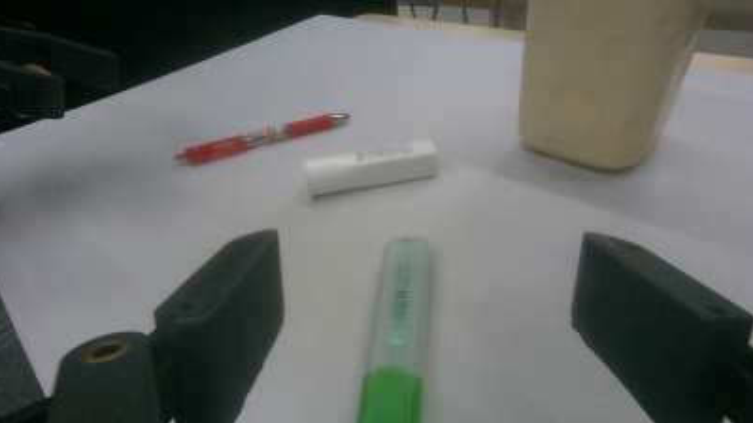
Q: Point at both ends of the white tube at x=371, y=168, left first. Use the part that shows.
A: x=306, y=178 and x=436, y=158
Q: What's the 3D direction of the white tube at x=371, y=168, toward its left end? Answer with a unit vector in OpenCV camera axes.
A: x=-0.98, y=0.16, z=-0.09
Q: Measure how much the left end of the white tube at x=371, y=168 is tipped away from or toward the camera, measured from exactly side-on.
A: 5 degrees toward the camera
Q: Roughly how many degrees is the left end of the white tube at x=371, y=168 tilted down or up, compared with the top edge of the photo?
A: 9 degrees down
